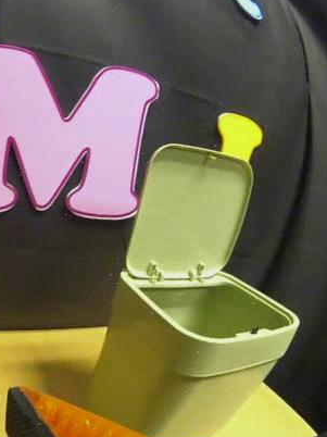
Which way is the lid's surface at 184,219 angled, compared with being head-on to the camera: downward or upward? down
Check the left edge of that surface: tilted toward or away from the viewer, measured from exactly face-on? toward
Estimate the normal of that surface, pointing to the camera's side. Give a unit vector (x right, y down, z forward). (0.59, 0.28, -0.76)
